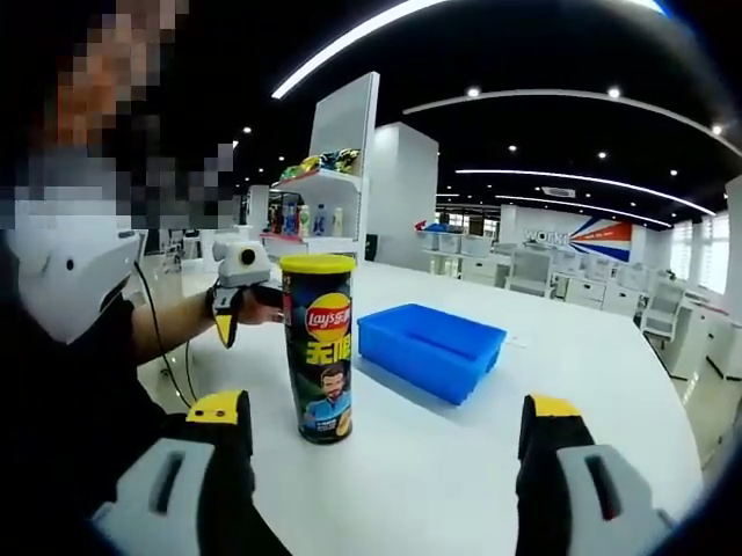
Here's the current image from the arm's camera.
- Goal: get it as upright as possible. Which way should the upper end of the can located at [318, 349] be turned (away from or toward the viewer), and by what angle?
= 0°
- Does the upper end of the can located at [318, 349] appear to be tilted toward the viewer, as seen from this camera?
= yes
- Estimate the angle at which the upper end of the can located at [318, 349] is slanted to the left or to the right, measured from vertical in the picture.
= 5° left
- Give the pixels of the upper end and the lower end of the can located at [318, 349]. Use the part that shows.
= [313, 255] and [330, 443]
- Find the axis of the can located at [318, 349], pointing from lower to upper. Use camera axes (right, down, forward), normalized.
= [0.02, -0.98, -0.22]
